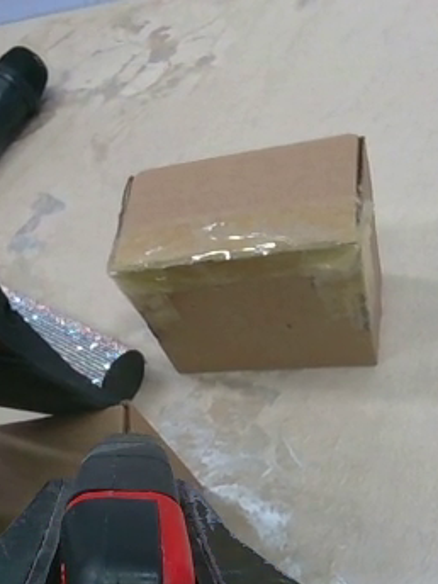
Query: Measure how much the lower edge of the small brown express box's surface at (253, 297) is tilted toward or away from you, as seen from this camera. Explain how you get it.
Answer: Normal (right, down, forward): x=-0.09, y=0.82, z=-0.56
Result: 56 degrees away from me
